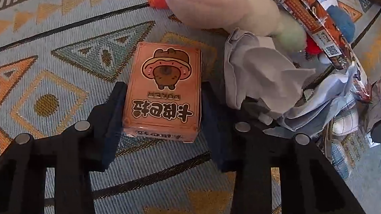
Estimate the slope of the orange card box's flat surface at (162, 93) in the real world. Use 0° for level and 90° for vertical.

1°

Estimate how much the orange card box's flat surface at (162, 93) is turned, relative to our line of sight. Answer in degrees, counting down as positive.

-21

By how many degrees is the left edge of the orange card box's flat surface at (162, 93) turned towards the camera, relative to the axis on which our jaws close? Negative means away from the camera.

0

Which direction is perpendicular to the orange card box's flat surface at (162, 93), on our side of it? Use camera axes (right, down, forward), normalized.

x=0.13, y=-0.30, z=-0.95

